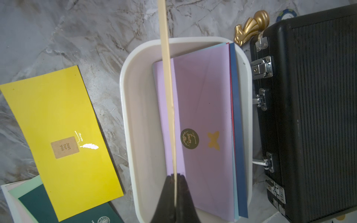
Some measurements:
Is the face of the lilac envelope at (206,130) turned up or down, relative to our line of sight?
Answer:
Down.
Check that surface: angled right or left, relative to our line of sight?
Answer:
Left.
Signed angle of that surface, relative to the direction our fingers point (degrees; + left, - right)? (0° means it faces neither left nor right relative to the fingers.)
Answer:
27
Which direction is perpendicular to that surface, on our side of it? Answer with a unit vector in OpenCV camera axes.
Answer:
[-0.43, 0.18, -0.88]
